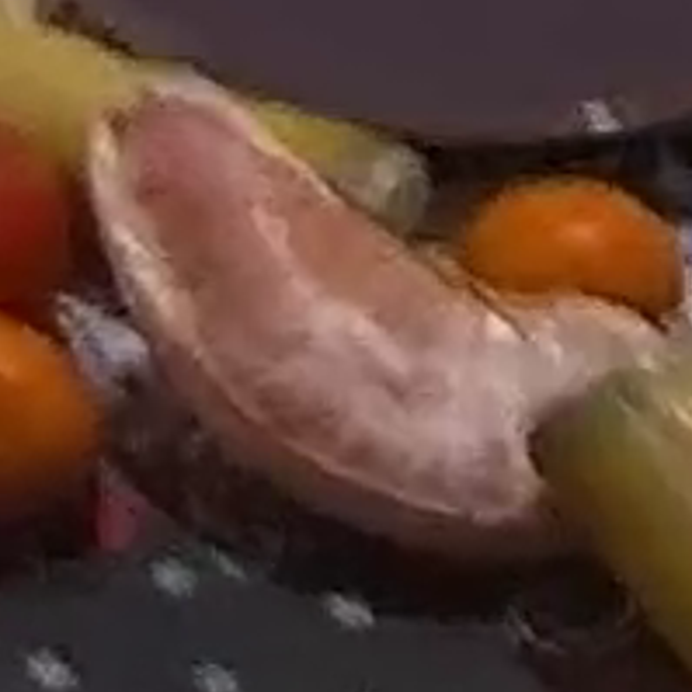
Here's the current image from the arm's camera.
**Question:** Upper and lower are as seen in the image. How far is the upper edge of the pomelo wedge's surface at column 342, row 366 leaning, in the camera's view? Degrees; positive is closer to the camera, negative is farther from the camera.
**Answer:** -22

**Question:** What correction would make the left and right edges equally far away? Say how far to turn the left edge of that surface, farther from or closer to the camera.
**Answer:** Turn it 2 degrees closer to the camera

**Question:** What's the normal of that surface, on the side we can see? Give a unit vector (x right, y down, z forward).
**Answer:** (-0.03, -0.38, -0.92)

